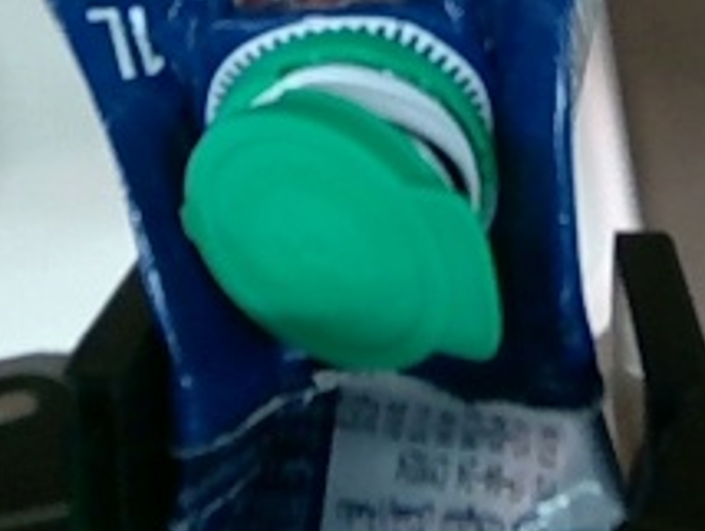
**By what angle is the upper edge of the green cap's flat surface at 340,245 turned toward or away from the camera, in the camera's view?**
42° toward the camera.

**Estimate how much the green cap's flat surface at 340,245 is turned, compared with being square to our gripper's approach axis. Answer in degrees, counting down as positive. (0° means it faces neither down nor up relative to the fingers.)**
16

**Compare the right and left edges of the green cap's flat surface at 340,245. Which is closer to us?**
The right edge.

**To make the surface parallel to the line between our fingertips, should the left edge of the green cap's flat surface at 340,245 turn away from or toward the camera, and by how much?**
Turn it 15° toward the camera.

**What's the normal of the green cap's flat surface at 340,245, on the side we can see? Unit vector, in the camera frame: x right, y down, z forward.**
(-0.33, 0.64, -0.69)

